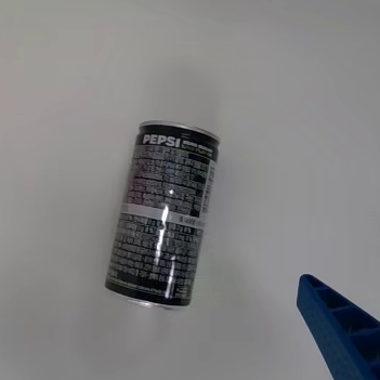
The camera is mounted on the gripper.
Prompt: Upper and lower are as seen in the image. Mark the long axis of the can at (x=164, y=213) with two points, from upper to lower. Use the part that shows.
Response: (x=183, y=124) and (x=144, y=304)

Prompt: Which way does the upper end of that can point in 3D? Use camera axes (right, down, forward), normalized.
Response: x=0.20, y=-0.97, z=0.12

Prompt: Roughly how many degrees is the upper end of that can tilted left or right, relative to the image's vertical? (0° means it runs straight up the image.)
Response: 12° right.

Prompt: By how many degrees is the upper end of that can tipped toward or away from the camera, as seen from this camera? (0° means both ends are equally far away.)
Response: 3° away.

